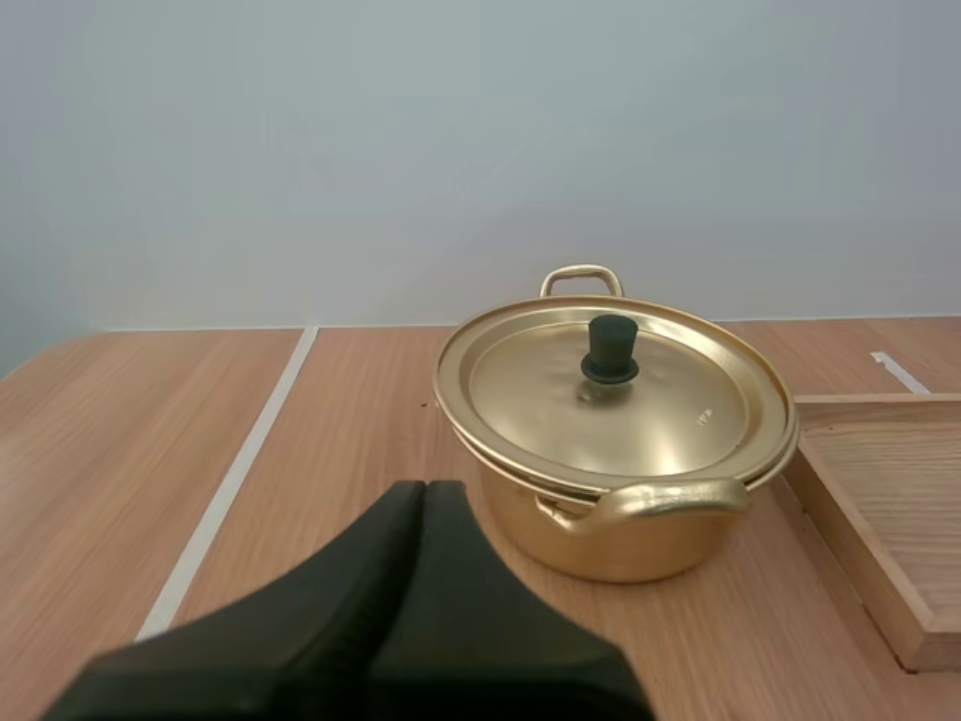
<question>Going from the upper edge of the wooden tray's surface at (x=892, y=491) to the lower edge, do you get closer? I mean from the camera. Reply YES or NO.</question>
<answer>YES</answer>
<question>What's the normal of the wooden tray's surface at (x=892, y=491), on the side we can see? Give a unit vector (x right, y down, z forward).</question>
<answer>[-0.04, -0.86, -0.51]</answer>
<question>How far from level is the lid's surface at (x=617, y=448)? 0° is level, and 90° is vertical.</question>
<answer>1°</answer>
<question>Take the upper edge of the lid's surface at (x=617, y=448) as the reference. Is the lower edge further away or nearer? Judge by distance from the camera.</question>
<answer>nearer</answer>
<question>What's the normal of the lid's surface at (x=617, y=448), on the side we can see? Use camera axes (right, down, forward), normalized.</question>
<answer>[-0.01, -0.86, -0.51]</answer>
